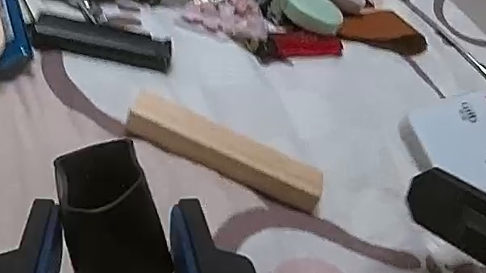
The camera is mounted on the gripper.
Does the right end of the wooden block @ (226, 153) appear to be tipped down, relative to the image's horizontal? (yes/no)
Yes
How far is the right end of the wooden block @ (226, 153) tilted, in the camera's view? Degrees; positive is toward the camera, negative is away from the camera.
-6
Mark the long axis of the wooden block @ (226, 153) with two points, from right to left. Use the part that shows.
(321, 197) and (131, 108)
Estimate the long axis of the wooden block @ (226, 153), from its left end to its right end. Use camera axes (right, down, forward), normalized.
[0.90, 0.42, 0.11]
